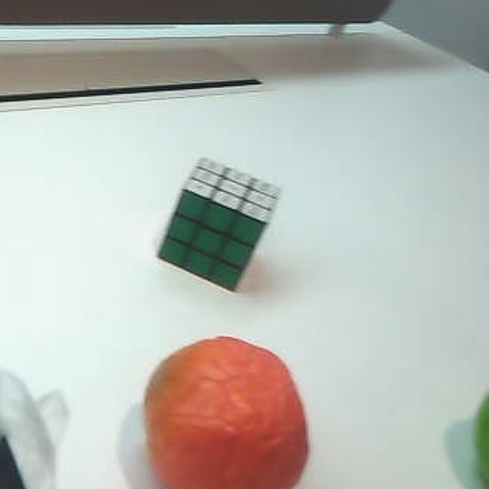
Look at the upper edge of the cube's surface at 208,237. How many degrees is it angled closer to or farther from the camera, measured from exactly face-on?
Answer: 28 degrees closer to the camera
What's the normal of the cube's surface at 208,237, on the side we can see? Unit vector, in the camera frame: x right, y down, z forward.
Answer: x=-0.17, y=0.47, z=-0.87
